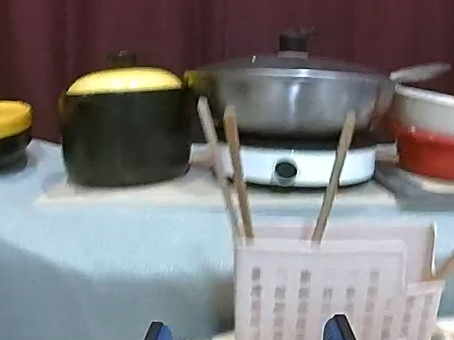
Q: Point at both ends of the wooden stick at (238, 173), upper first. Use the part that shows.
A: (227, 106) and (249, 240)
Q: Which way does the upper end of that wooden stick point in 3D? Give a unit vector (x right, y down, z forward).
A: (-0.16, -0.89, -0.42)
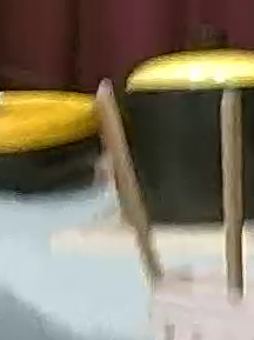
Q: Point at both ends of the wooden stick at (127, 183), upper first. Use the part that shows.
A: (100, 81) and (157, 285)
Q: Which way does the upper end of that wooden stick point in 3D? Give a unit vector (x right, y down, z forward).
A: (-0.28, -0.94, -0.18)
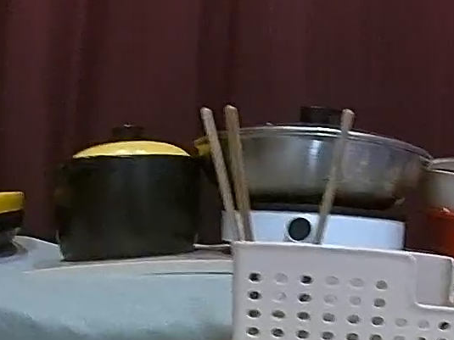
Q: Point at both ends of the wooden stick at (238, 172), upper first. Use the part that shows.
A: (230, 105) and (247, 240)
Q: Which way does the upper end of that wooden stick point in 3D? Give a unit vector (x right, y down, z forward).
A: (-0.14, -0.98, -0.12)
